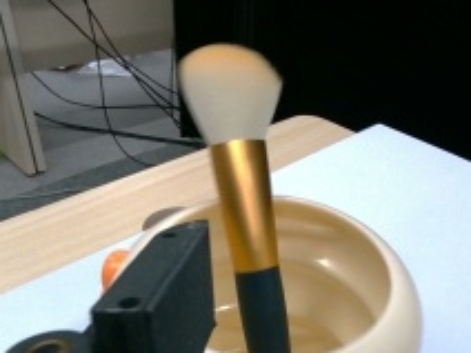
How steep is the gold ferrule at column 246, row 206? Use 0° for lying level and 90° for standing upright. 54°.
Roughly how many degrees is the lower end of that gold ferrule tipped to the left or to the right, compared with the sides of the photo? Right by 8°.
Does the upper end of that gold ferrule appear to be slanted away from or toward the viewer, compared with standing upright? Away.
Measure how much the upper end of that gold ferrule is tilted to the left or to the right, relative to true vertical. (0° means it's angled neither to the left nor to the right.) Left by 13°.
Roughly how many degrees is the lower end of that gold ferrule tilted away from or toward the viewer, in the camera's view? 0°.
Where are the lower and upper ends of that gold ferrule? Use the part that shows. column 256, row 270 and column 237, row 140
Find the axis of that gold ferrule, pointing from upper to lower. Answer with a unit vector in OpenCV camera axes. [0.14, 0.99, -0.07]
